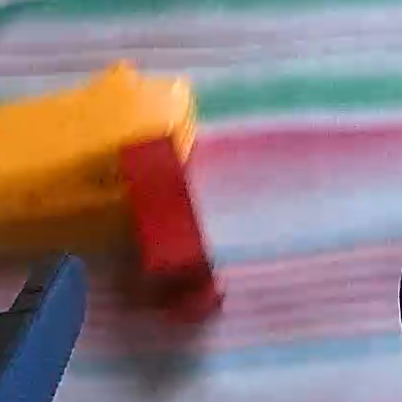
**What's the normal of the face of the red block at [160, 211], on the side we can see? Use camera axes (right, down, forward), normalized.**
[-0.09, -0.37, -0.92]

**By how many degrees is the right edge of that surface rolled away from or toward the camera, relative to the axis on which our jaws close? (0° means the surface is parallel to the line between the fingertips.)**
Toward by 2 deg

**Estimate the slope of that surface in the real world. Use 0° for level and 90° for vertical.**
2 deg

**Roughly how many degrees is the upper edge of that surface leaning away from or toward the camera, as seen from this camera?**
Away by 21 deg

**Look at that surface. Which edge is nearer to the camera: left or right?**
Right

